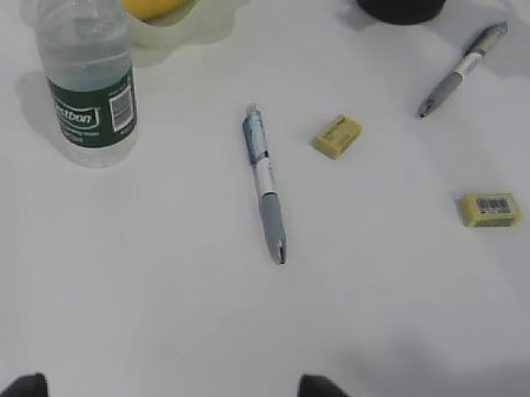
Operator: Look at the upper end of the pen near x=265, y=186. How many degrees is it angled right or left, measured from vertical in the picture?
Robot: 11° left
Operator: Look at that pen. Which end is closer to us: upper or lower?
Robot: the lower end
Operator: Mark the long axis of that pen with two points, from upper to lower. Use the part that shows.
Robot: x=249, y=105 and x=281, y=263
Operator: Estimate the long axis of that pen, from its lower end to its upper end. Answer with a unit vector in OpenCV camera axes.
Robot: (-0.16, -0.79, 0.59)
